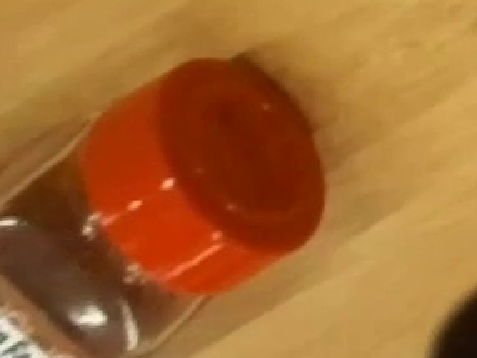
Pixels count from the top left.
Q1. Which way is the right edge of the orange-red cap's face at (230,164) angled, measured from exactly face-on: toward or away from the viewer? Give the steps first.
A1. Normal (right, down, forward): x=0.68, y=-0.35, z=-0.65
Result: away

